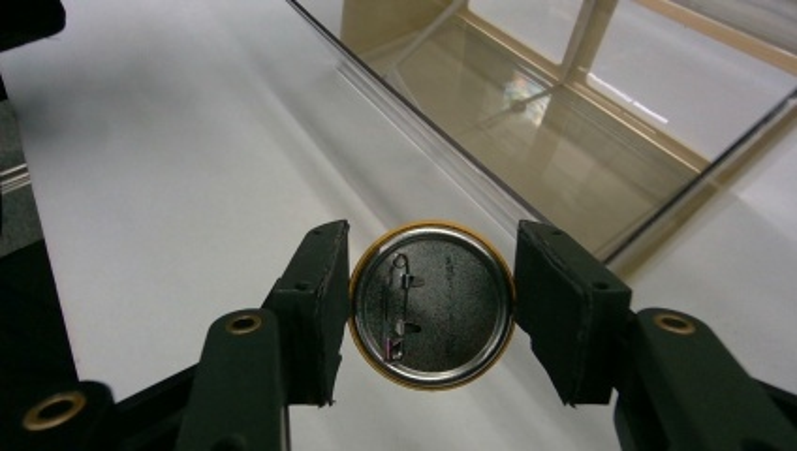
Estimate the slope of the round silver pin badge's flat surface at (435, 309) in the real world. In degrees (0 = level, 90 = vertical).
33°
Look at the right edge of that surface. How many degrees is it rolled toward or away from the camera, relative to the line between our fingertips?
0°
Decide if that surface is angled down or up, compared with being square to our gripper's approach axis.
Up
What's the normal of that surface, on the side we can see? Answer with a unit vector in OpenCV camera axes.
[0.00, -0.05, -1.00]
